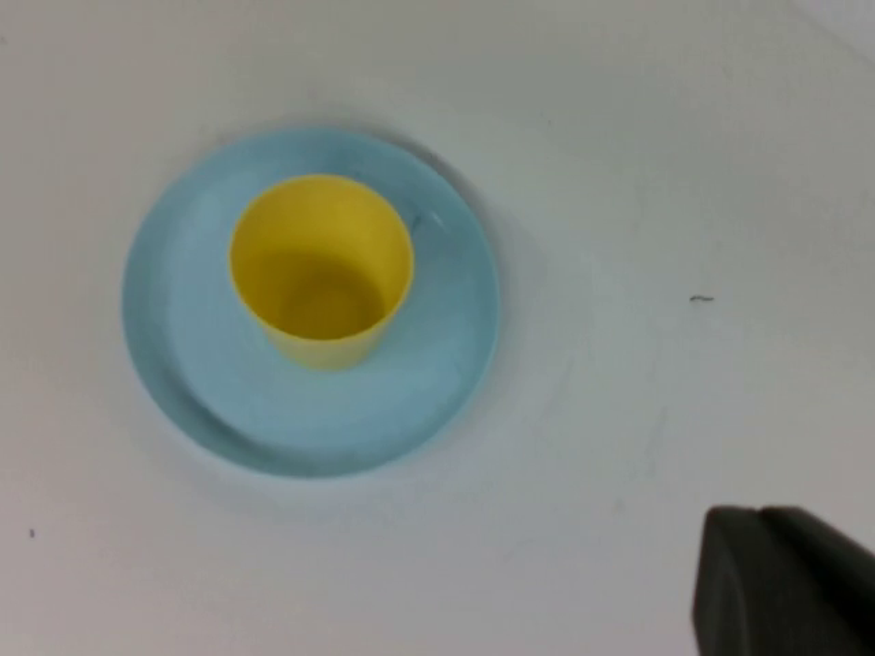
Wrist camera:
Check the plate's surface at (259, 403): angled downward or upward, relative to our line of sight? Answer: Up.
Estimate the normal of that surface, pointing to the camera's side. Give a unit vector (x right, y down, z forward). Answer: [0.12, -0.27, -0.96]
